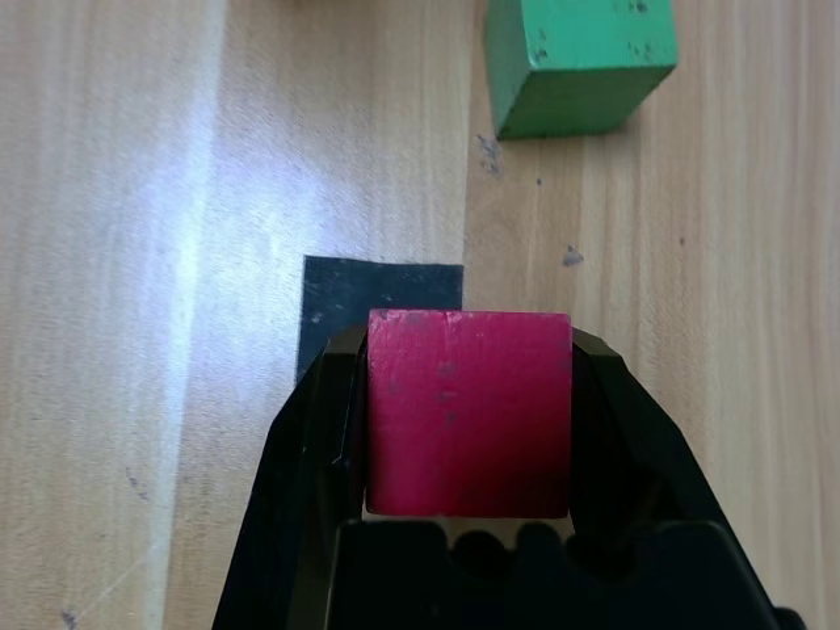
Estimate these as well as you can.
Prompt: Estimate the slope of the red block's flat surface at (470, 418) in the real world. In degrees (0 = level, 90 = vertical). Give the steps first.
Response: Normal (right, down, forward): x=-0.01, y=-0.06, z=-1.00
Up: x=0.09, y=-0.13, z=-0.99
Result: 7°

